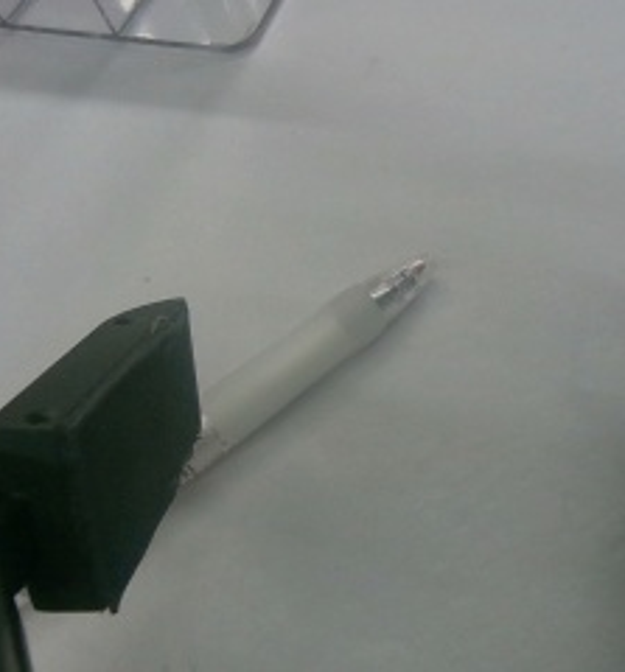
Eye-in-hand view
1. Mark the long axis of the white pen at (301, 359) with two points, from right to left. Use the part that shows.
(426, 260) and (168, 464)
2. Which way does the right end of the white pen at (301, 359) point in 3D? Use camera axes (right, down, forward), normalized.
[0.78, -0.62, 0.11]
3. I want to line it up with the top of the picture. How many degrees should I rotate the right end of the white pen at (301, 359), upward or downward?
turn it 38 deg down
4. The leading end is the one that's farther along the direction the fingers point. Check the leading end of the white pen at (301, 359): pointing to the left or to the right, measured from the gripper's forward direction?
right
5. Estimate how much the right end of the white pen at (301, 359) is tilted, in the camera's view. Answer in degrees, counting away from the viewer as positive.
4
